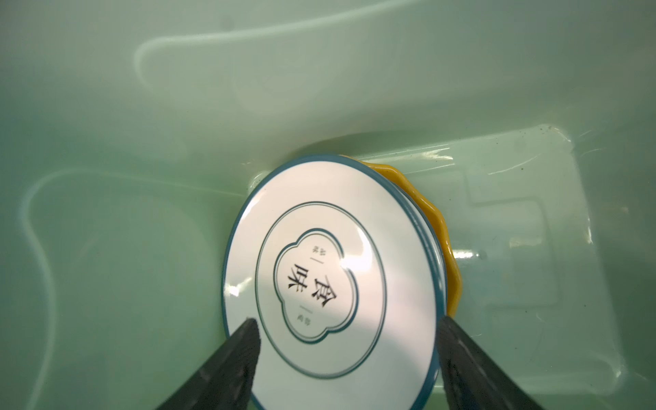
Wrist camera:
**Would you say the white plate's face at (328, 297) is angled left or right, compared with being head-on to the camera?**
Left

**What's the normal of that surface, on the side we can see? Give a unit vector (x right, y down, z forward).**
[-0.46, -0.07, -0.88]

